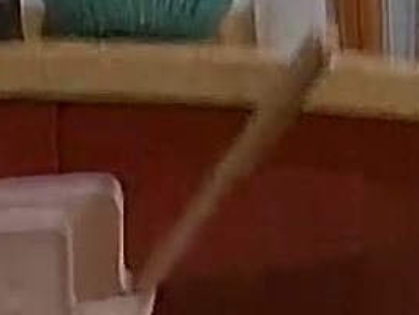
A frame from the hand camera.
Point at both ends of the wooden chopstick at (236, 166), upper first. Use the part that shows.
(329, 39) and (136, 290)
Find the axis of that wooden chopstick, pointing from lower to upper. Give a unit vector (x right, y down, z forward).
x=0.63, y=-0.76, z=-0.15
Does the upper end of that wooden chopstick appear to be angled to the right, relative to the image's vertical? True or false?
True
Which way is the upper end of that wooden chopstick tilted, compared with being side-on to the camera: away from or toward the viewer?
Toward the viewer
